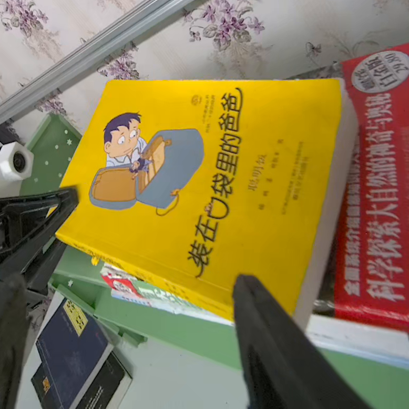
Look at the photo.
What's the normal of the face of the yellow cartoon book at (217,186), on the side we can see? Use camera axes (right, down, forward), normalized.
[-0.43, -0.42, -0.80]
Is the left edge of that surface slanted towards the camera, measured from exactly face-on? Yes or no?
no
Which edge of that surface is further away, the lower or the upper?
upper
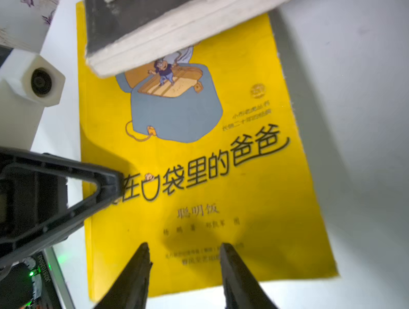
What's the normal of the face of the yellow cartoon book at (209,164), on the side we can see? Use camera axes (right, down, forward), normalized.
[-0.18, -0.15, -0.97]
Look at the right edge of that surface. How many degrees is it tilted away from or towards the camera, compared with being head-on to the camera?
towards by 9°
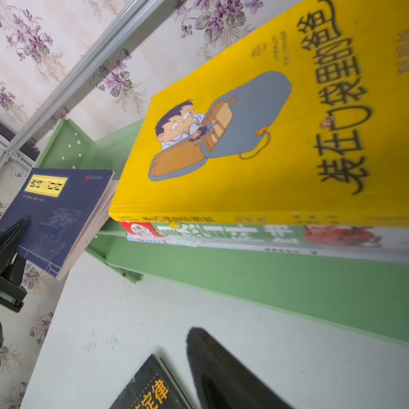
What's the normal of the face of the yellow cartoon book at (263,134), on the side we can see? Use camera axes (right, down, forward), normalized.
[-0.47, -0.47, -0.75]
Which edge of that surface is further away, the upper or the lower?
upper
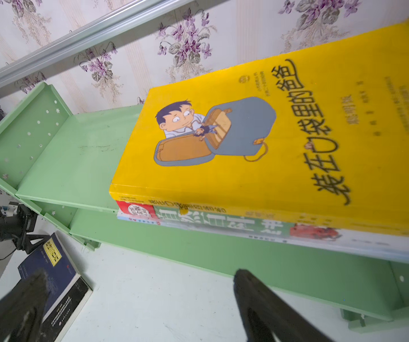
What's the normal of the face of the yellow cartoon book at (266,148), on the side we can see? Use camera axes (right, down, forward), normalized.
[-0.13, -0.56, -0.82]
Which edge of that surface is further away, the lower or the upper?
upper
